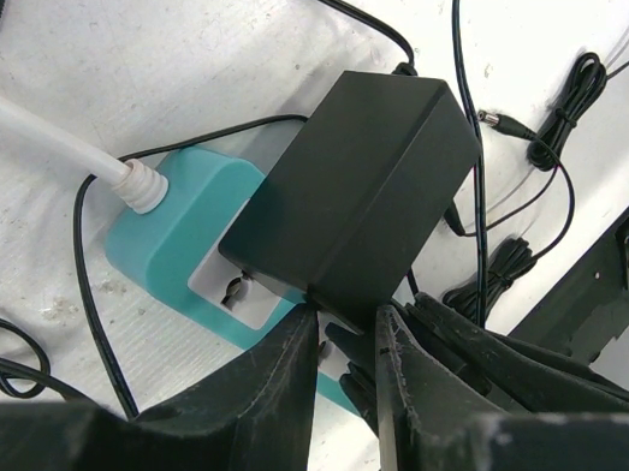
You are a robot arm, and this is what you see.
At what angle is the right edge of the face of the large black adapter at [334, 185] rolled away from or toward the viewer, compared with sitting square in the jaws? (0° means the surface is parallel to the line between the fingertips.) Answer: Toward by 23°
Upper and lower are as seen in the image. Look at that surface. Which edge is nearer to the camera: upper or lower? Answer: Lower
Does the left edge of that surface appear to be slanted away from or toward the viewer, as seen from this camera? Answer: Away
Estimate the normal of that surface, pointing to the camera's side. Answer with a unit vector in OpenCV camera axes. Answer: (-0.46, -0.47, -0.75)
